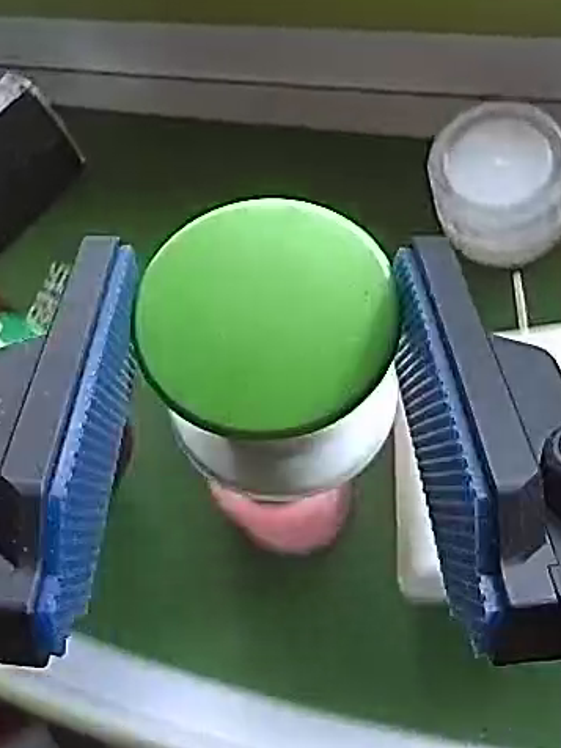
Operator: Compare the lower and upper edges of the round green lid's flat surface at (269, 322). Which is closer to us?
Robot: Lower
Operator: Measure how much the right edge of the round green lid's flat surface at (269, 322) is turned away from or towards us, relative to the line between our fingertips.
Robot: 6° towards
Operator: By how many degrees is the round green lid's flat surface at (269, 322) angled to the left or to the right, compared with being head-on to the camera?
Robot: 6° left
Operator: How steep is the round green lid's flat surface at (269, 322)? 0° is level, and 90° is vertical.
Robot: 11°
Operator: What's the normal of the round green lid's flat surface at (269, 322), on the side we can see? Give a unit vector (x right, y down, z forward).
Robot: x=-0.09, y=-0.33, z=-0.94
